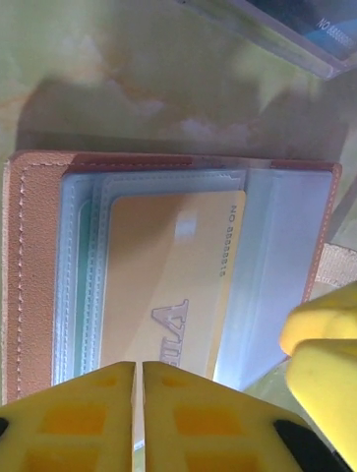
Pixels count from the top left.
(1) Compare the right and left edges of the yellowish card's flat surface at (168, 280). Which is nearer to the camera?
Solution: Left.
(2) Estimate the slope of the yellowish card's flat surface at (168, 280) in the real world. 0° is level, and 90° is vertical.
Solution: 1 degree.
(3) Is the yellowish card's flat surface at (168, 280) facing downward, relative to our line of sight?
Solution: Yes.
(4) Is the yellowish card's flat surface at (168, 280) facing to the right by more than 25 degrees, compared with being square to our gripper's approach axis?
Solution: Yes.
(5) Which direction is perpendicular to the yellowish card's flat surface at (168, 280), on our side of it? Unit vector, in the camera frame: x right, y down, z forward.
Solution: (0.69, 0.28, -0.66)
